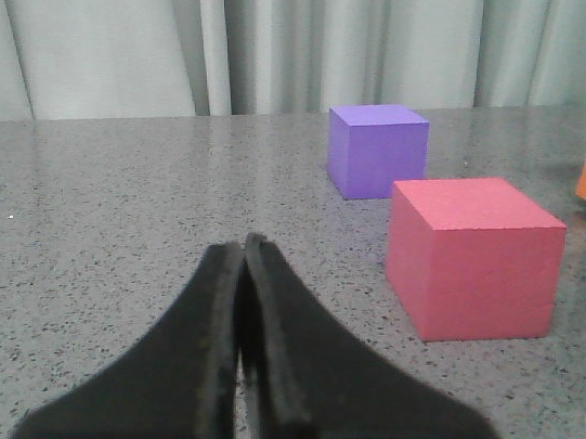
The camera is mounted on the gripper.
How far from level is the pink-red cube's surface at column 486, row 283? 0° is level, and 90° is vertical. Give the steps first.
Normal (right, down, forward): x=0.08, y=0.43, z=-0.90
Up: x=0.02, y=-0.90, z=-0.43
Result: 90 deg
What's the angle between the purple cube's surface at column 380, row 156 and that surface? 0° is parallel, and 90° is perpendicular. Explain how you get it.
Normal (right, down, forward): x=0.16, y=0.45, z=-0.88
Other normal: x=0.08, y=0.43, z=-0.90
Result: 4 deg
